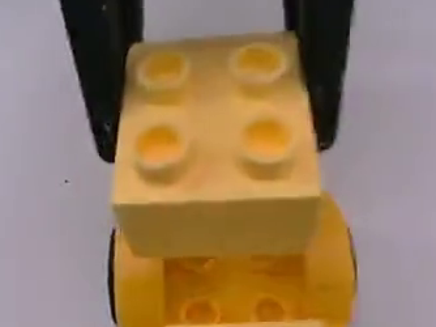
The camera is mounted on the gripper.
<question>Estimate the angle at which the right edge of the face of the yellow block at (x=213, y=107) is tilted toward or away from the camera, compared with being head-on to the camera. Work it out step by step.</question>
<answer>Normal (right, down, forward): [-0.03, -0.54, -0.84]
Result: Toward the camera by 3°</answer>
